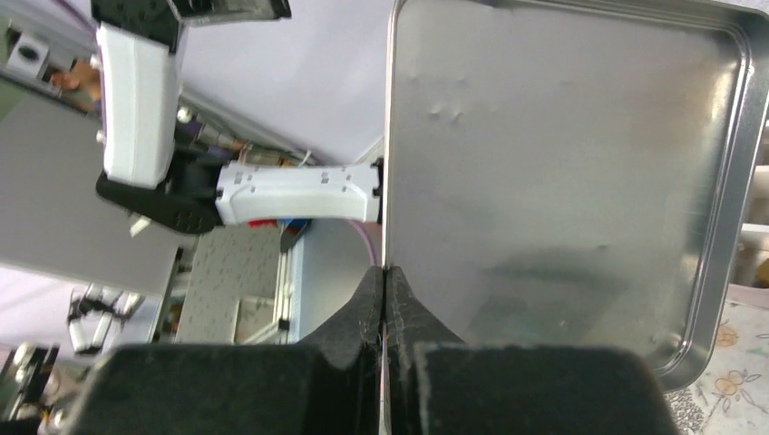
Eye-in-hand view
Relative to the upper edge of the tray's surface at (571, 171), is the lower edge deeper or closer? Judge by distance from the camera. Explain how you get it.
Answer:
Normal (right, down, forward): (0.07, 0.23, -0.97)
Result: deeper
